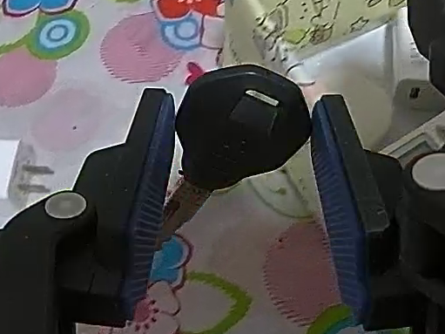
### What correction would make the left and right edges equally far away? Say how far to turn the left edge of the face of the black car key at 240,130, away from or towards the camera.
turn it 3° towards the camera

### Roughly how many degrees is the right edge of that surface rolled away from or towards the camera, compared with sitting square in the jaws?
4° towards the camera

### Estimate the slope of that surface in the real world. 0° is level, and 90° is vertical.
48°

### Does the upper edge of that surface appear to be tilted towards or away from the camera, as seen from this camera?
towards the camera

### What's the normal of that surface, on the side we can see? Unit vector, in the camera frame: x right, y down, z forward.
[-0.08, 0.33, -0.94]

